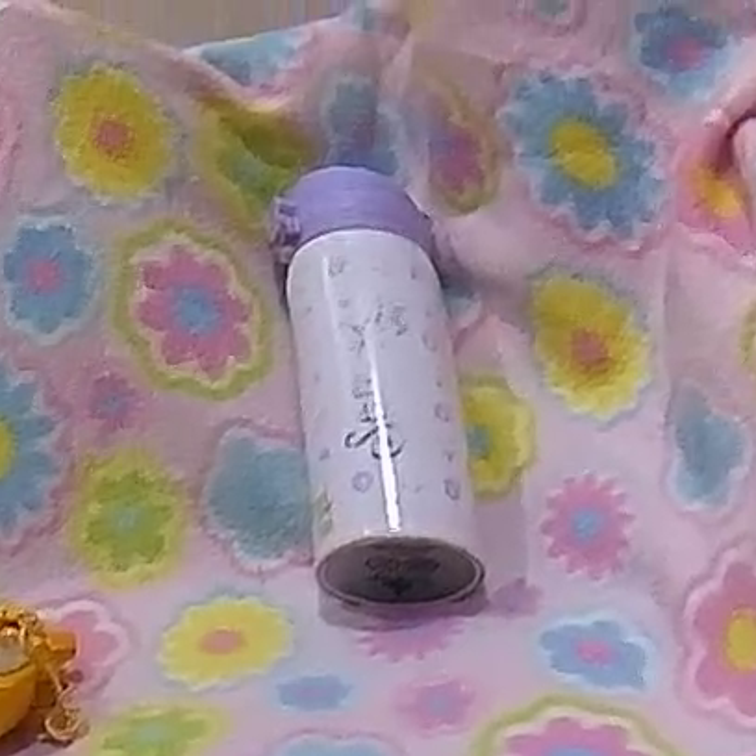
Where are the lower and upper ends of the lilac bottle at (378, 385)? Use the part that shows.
(404, 609) and (340, 166)
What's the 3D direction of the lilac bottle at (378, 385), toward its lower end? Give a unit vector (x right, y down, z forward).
x=0.08, y=0.82, z=-0.57
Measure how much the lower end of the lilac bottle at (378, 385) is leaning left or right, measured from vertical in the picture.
Right by 8 degrees.
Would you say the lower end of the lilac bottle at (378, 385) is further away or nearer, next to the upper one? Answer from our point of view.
Nearer.
